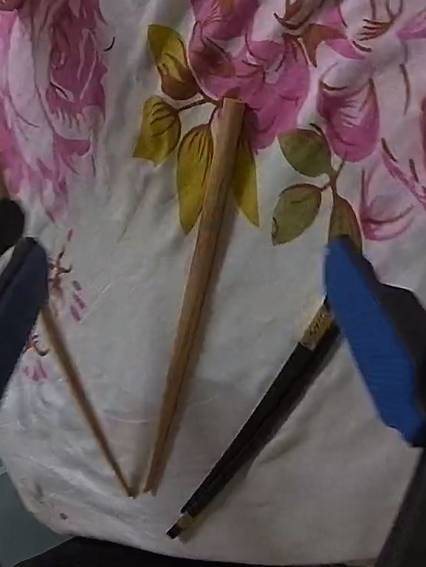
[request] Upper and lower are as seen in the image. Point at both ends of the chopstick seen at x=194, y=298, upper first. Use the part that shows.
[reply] x=234, y=98 and x=150, y=492
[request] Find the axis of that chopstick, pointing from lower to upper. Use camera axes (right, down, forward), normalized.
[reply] [0.19, -0.86, -0.47]
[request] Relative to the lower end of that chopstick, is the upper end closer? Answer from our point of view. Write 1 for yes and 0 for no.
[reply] 1
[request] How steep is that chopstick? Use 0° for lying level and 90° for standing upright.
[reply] 0°
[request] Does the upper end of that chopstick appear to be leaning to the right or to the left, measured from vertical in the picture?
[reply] To the right
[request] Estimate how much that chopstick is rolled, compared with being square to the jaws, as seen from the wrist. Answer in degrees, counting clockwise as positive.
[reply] 10
